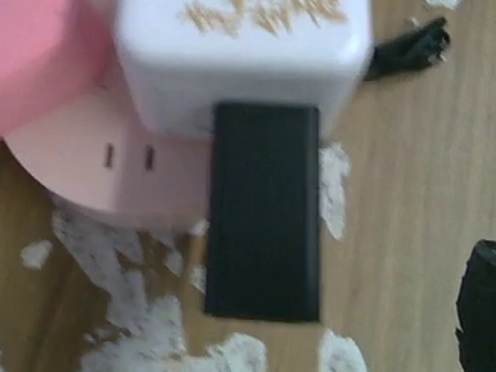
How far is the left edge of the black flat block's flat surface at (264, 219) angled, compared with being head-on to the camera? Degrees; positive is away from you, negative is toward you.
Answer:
-5
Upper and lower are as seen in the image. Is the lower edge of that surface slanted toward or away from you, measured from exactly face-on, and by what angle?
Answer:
6 degrees toward
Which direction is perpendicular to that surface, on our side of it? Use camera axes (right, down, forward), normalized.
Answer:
(0.06, -0.15, -0.99)
